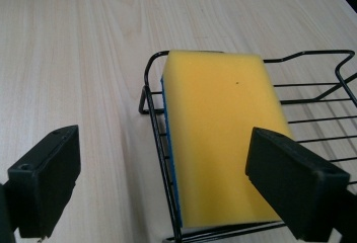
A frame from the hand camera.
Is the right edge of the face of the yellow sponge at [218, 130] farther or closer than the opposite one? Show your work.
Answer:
Normal (right, down, forward): x=0.27, y=-0.39, z=-0.88
Result: Farther.
